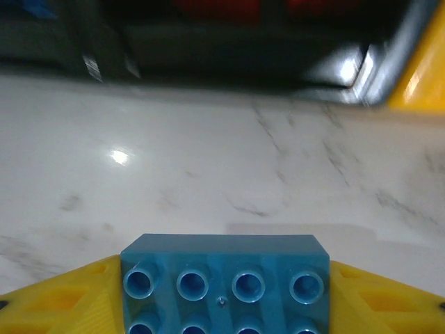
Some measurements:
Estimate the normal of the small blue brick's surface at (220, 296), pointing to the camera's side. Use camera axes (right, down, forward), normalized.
(-0.06, 0.00, -1.00)
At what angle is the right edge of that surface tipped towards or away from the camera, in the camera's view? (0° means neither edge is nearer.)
4° towards
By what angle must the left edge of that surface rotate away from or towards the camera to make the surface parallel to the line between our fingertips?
Turn it 3° towards the camera
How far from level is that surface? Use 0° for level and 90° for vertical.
4°
